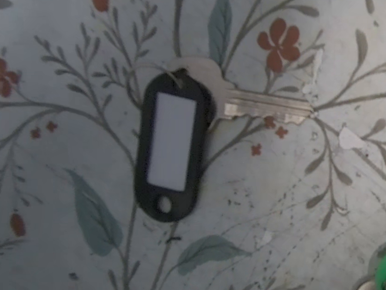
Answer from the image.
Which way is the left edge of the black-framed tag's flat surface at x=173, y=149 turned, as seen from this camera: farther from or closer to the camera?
farther
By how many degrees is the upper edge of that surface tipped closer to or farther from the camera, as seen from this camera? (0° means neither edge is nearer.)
1° closer
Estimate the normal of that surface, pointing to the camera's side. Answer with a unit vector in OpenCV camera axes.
x=-0.57, y=0.00, z=-0.82
